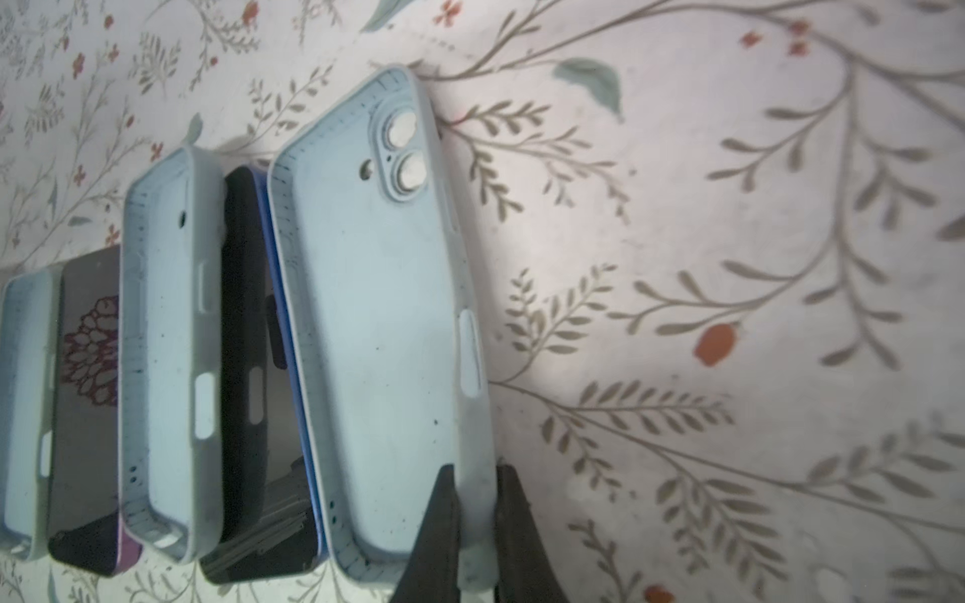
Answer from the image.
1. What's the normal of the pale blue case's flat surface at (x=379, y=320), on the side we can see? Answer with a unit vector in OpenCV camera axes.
(-0.38, -0.06, -0.92)
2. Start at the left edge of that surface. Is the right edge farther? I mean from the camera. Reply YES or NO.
NO
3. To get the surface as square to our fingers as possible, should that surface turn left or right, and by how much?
turn it 27° right
